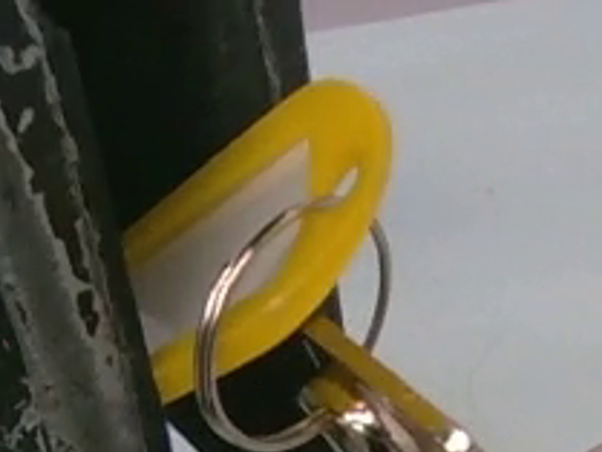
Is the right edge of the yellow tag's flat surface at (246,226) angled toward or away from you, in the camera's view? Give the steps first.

Normal (right, down, forward): (-0.38, -0.37, -0.85)
Result: Toward

